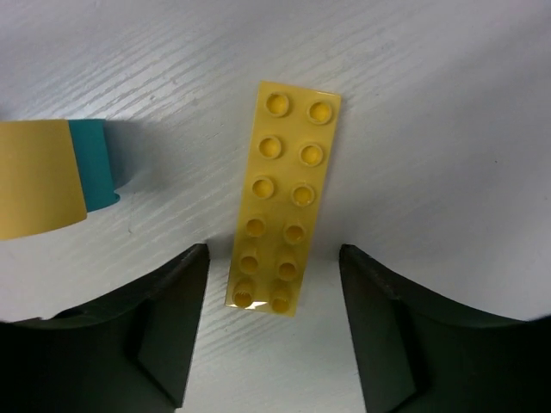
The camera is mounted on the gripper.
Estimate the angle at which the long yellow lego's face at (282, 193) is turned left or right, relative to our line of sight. 1 degree right
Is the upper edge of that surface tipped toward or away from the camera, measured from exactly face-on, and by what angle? 13 degrees toward
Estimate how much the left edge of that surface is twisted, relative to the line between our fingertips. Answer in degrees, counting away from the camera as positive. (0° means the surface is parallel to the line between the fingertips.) 0
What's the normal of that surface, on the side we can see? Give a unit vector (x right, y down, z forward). [-0.01, 0.26, -0.96]
